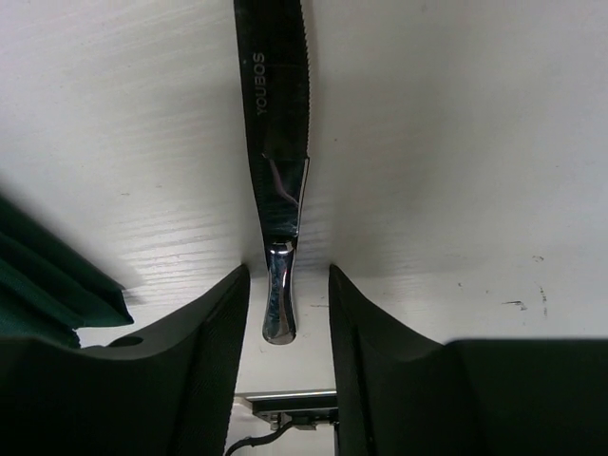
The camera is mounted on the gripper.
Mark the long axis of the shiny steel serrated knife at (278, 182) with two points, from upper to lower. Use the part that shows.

(274, 0) and (283, 344)

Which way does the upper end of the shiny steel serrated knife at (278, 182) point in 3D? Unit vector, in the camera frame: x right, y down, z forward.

[0.03, -0.64, -0.77]

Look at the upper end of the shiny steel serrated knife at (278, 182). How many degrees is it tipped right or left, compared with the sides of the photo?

Left by 2°

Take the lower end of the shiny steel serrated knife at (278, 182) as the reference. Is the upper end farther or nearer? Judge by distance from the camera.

Nearer

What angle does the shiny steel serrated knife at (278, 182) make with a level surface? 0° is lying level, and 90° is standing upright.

2°

